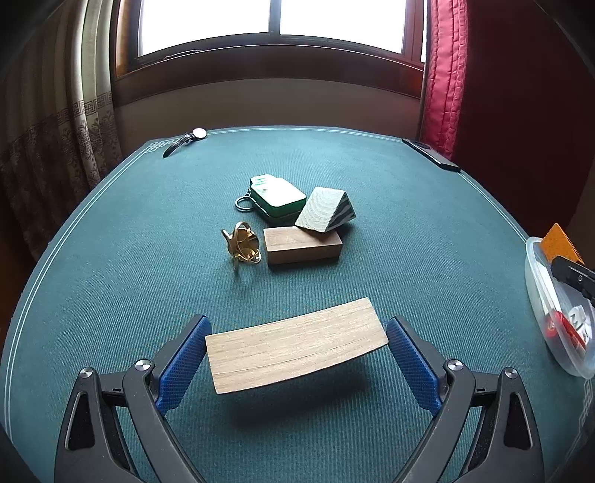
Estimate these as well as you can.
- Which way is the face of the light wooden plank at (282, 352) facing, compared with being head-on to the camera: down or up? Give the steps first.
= Normal (right, down, forward): x=0.06, y=-0.68, z=-0.73
Result: up
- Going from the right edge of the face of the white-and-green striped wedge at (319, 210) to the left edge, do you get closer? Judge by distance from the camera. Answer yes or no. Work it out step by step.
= Normal (right, down, forward): x=-0.41, y=-0.44, z=-0.80
Result: no
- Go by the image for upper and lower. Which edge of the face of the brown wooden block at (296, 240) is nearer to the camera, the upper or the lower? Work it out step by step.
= Normal (right, down, forward): x=0.06, y=-0.73, z=-0.68
Result: lower
